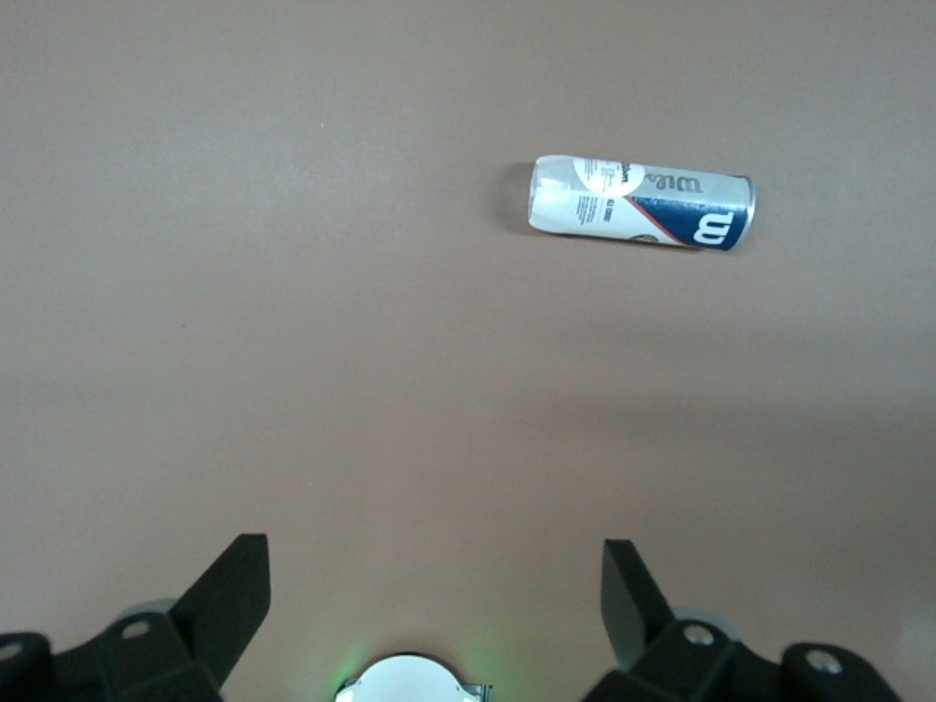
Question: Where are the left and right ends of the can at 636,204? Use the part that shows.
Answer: 529,191 and 752,218

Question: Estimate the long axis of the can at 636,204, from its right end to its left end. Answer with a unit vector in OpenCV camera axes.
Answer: [-0.99, -0.11, 0.00]

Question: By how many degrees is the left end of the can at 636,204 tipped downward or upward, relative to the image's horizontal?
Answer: Upward by 7°.

